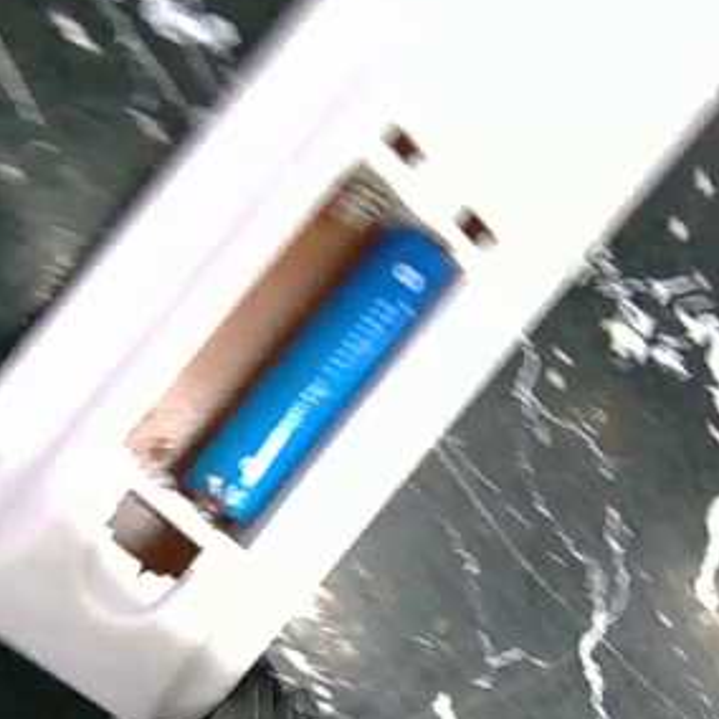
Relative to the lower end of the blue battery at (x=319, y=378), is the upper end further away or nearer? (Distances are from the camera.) further away
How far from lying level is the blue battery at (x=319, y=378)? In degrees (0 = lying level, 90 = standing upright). 1 deg
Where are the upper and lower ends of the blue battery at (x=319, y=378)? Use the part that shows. (x=435, y=240) and (x=209, y=508)
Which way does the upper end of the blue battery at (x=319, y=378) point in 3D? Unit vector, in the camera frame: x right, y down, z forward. (0.63, -0.74, 0.23)
